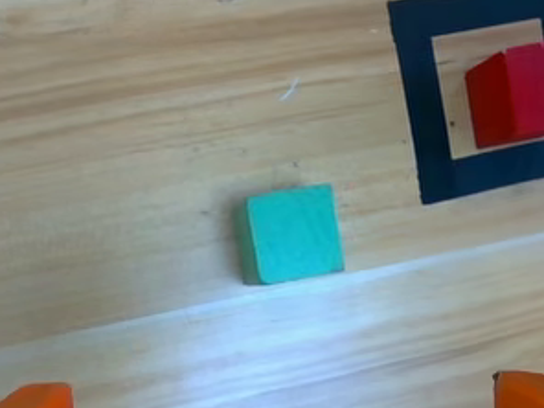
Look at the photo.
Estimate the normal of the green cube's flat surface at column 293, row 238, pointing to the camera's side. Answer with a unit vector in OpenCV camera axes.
(0.20, -0.12, -0.97)
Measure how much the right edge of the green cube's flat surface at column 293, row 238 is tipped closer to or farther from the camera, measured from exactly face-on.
13 deg farther from the camera
